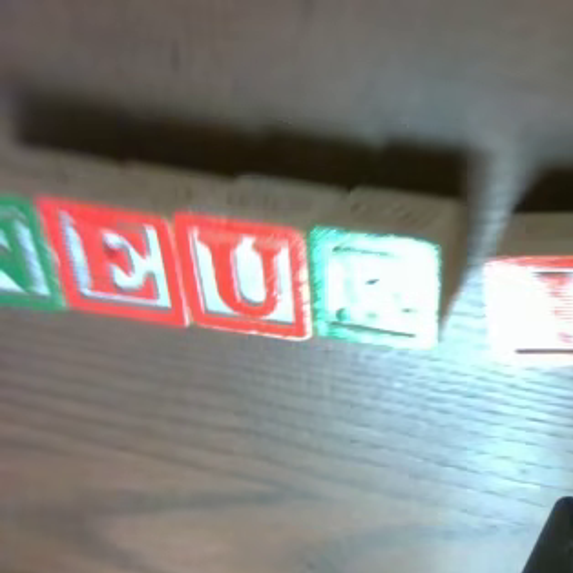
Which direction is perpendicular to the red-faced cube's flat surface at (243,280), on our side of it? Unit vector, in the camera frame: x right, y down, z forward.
x=-0.42, y=0.44, z=-0.79

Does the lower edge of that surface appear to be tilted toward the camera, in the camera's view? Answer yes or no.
no

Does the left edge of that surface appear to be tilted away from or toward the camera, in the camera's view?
away from the camera

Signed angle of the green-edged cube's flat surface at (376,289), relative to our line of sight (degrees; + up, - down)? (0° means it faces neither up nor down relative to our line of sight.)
-27

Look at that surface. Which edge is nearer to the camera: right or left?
the right edge

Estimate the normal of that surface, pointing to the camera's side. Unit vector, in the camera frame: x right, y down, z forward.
x=-0.42, y=0.43, z=-0.80

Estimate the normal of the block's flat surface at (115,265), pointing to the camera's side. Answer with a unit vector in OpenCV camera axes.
x=-0.40, y=0.46, z=-0.79

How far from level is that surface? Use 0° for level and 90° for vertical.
2°

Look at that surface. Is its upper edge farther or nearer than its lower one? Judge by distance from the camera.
nearer

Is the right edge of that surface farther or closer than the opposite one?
closer

